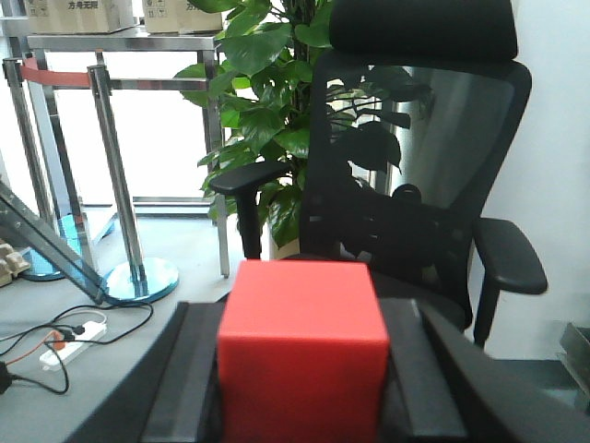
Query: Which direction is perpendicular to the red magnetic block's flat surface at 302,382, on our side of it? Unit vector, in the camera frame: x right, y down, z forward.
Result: [0.00, 0.41, -0.91]
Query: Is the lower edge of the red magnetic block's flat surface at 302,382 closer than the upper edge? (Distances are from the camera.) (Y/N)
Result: N
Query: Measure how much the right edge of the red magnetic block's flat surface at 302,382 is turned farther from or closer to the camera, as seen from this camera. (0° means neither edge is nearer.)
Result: 1° farther from the camera
